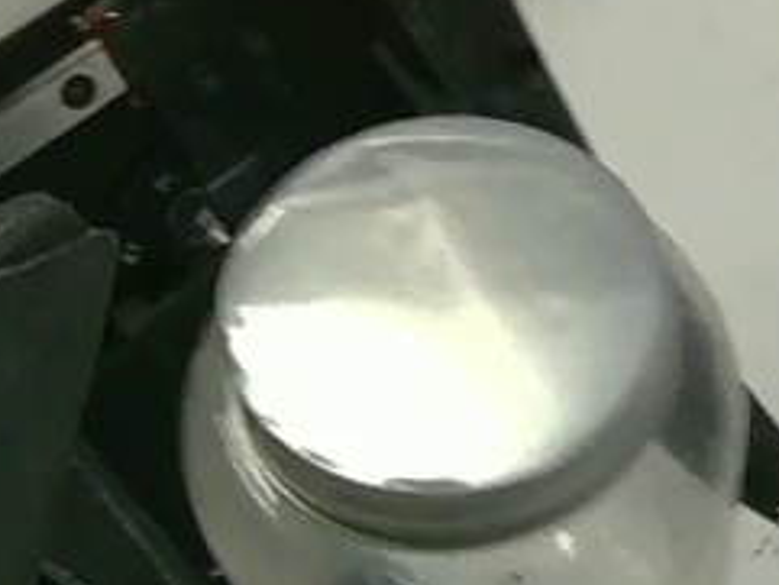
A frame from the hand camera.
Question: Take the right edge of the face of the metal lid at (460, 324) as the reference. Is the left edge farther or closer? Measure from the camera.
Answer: farther

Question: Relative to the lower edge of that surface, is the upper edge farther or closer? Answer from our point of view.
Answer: farther

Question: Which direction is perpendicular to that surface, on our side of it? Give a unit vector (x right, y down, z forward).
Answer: [-0.17, -0.52, -0.84]

